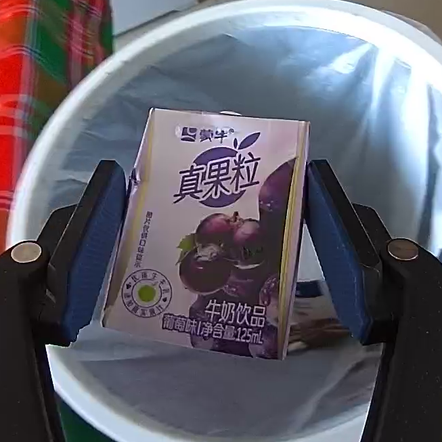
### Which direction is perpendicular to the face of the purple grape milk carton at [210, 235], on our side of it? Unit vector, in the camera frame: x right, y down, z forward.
[-0.11, -0.20, -0.97]

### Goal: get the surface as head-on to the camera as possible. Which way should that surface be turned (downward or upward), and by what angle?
turn it 10° down

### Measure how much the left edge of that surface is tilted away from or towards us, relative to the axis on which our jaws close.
8° away

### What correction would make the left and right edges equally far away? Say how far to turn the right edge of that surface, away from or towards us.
turn it 8° away from us

